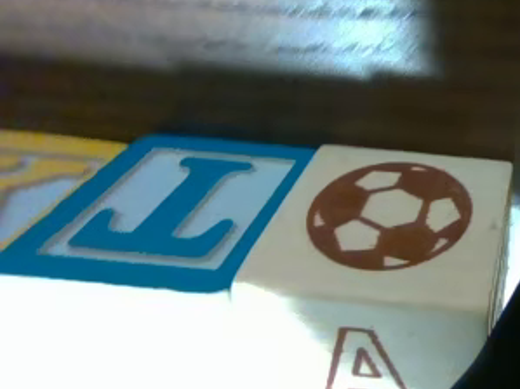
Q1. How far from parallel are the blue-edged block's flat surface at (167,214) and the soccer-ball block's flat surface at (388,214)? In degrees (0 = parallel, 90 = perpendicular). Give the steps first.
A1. Normal (right, down, forward): (-0.24, -0.71, -0.66)
Other normal: (-0.23, -0.71, -0.67)
Result: 1 degree

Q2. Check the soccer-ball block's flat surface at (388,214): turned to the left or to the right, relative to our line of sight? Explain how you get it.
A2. Normal (right, down, forward): (-0.23, -0.71, -0.67)
Result: left

